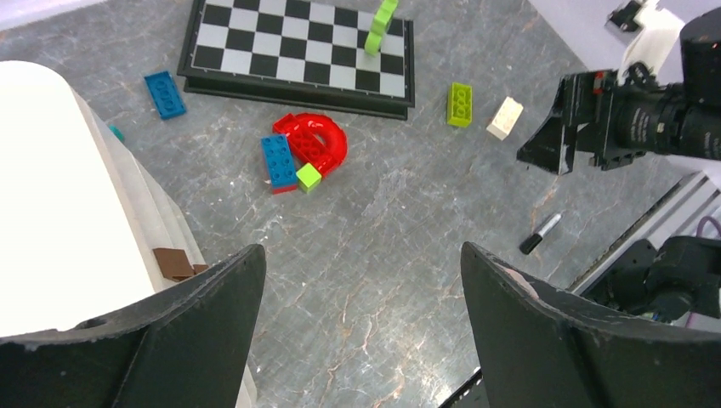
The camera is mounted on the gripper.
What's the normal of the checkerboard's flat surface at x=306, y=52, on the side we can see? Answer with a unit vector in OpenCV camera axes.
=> (0.19, -0.30, -0.93)
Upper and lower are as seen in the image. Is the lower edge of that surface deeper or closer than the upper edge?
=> closer
